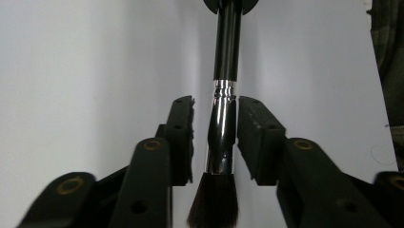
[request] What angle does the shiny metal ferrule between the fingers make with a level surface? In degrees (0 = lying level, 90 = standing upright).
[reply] 6 degrees
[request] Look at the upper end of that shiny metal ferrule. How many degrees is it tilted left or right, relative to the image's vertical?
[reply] Right by 5 degrees
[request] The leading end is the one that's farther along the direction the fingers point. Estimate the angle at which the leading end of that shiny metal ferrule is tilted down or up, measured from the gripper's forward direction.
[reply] Up by 73 degrees
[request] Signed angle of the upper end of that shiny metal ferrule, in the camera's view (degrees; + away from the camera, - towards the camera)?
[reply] -3
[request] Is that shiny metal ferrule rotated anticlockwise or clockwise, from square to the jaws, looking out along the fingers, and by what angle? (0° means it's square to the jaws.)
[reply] Clockwise by 5 degrees
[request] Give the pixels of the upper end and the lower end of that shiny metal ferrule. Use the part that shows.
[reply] 227,80 and 218,175
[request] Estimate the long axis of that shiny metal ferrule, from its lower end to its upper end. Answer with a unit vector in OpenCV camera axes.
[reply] (0.09, -1.00, 0.00)
